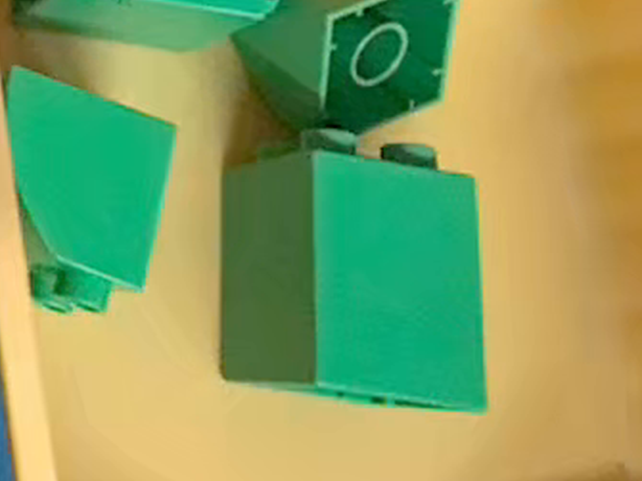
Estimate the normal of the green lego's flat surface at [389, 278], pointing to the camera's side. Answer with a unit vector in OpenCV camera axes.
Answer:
x=0.52, y=-0.09, z=-0.85
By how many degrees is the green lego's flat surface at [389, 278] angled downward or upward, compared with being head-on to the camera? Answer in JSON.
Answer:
{"direction": "up", "degrees": 5}
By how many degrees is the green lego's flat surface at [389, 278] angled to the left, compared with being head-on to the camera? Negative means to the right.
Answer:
-34
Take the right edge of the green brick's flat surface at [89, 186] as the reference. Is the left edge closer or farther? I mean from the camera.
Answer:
closer
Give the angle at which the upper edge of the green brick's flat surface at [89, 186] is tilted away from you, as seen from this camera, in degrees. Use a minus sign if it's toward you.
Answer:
5
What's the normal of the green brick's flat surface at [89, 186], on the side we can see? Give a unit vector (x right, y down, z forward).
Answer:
x=0.50, y=-0.06, z=-0.86
